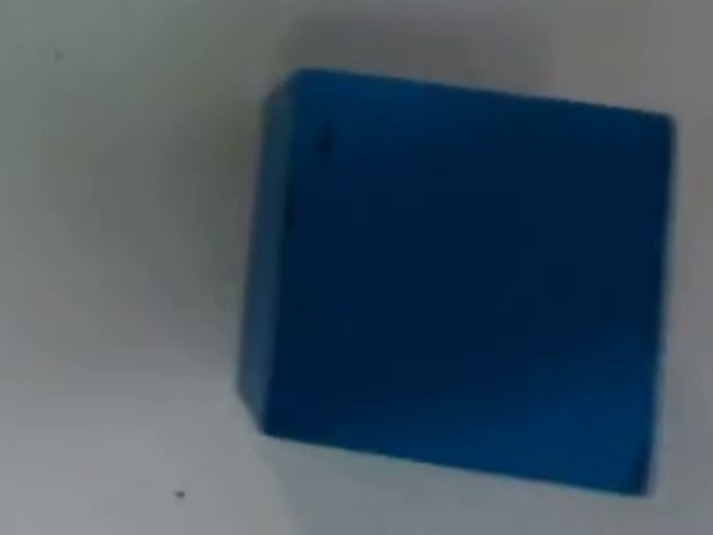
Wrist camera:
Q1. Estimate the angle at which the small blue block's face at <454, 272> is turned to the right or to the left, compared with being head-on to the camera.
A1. to the right by 8°

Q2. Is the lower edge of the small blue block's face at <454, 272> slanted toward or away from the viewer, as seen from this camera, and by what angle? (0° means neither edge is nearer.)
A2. 0°

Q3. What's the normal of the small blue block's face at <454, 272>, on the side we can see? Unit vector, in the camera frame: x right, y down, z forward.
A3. (0.08, 0.00, -1.00)

